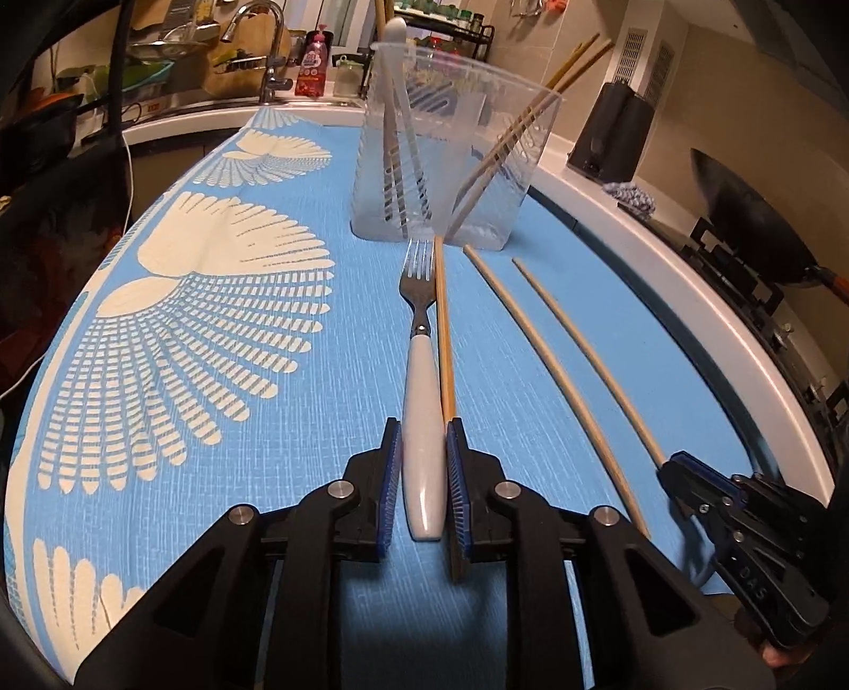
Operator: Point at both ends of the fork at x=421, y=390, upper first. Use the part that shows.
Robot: x=416, y=240 and x=427, y=540
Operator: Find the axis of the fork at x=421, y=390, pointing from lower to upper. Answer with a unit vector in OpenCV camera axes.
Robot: [-0.04, -0.67, 0.74]
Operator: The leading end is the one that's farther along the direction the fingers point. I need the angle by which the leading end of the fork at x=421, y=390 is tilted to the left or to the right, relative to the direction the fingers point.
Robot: 2 degrees left.
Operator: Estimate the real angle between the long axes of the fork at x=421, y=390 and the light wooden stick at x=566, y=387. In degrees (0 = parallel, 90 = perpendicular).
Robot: 17 degrees.
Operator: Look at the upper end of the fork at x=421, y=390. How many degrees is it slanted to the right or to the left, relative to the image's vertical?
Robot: 2 degrees left.
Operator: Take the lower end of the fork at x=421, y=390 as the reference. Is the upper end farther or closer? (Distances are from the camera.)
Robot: Farther.
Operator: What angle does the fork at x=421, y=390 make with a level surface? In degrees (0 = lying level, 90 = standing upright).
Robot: 3 degrees.
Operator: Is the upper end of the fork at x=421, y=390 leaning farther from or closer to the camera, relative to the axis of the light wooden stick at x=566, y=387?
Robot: Farther.
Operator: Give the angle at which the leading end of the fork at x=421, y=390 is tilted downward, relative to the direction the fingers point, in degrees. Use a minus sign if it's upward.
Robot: -27
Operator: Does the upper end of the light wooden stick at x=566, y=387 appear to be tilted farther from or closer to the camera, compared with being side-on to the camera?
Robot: Farther.
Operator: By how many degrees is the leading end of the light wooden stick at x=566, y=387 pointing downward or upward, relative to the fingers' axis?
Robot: 34 degrees up.
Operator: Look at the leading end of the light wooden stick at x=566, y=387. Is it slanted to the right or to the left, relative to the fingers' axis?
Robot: Left.
